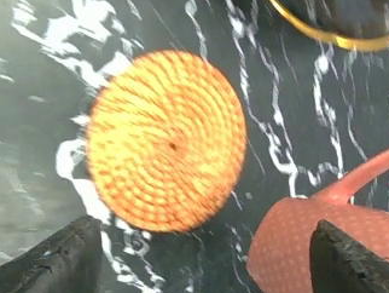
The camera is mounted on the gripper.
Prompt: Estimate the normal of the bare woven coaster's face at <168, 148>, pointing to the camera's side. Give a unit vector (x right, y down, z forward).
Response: x=0.56, y=0.12, z=-0.82

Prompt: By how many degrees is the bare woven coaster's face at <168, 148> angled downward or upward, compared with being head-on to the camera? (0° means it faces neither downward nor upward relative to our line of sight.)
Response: Downward by 8°.

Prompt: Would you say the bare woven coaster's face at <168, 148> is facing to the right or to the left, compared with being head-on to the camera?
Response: To the right.

